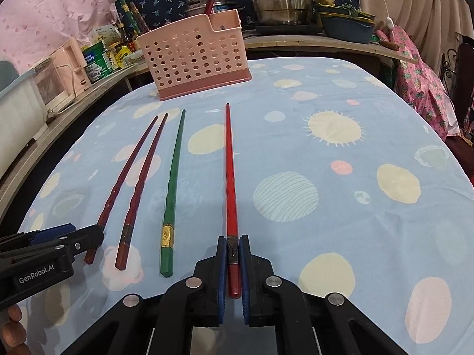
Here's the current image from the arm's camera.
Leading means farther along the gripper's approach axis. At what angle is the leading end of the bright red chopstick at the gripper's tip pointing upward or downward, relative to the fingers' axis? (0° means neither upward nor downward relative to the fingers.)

33° up

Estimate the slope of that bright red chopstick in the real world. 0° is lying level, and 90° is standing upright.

1°

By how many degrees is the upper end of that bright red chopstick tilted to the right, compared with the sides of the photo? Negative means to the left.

-2

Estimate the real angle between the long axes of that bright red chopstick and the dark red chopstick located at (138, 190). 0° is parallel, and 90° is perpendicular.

2°

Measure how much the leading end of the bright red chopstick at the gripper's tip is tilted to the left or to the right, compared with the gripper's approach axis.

3° left

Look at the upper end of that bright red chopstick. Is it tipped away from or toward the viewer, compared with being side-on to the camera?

Away

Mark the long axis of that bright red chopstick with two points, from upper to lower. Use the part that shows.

(227, 103) and (235, 298)

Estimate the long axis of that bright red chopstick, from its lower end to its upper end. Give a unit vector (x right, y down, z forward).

[-0.05, -0.69, 0.72]

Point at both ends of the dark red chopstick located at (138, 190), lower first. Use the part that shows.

(119, 269) and (167, 113)

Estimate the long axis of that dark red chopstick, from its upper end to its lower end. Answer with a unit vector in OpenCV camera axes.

[0.09, 0.69, -0.72]

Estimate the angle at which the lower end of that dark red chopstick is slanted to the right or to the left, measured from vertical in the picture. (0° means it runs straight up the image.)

17° left

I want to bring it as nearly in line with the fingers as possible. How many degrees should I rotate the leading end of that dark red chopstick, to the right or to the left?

Turn it 6° right

